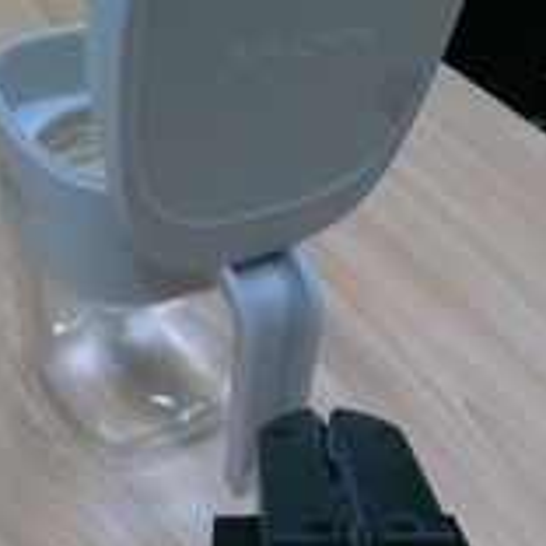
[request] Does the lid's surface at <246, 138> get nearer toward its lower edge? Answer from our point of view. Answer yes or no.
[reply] no
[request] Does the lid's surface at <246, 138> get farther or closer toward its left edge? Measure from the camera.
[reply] closer
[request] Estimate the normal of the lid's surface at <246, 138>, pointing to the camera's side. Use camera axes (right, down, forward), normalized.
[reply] x=0.55, y=0.60, z=-0.58
